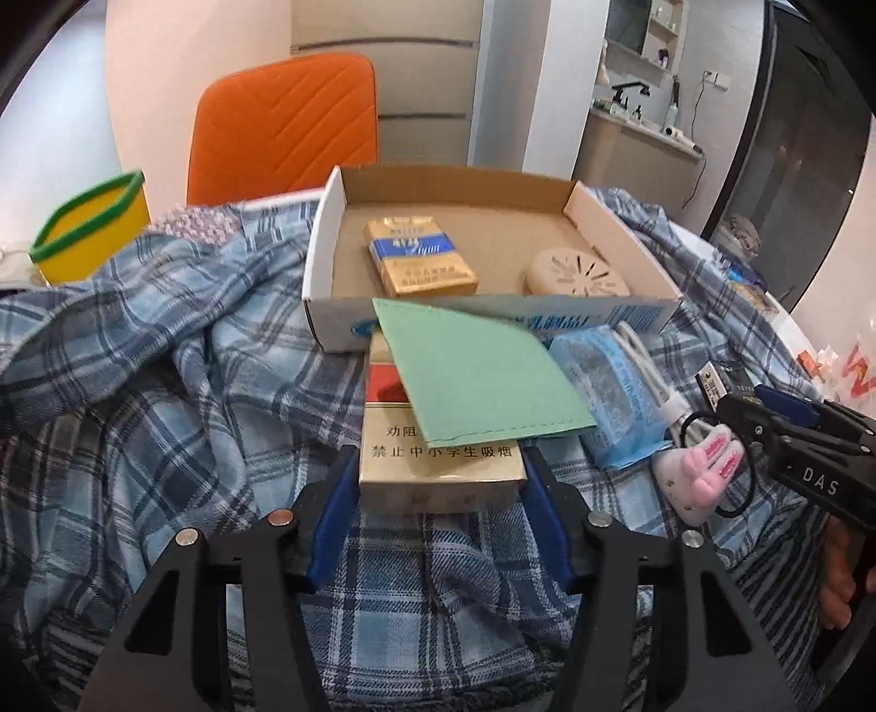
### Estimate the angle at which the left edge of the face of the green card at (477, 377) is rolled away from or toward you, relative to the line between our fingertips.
22 degrees toward

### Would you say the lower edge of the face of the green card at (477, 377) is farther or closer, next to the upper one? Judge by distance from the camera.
closer

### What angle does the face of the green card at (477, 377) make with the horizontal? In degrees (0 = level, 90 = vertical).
21 degrees

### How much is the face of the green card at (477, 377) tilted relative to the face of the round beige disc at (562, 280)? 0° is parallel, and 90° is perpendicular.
20 degrees

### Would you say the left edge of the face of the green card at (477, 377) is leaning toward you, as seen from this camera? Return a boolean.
true

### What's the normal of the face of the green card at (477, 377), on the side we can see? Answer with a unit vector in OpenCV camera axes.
(0.39, -0.70, -0.60)

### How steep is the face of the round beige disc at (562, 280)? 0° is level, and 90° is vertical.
0 degrees

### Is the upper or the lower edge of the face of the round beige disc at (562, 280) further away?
upper

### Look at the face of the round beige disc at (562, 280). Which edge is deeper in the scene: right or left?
right

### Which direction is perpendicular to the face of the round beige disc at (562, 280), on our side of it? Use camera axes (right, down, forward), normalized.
(0.09, -0.62, -0.78)

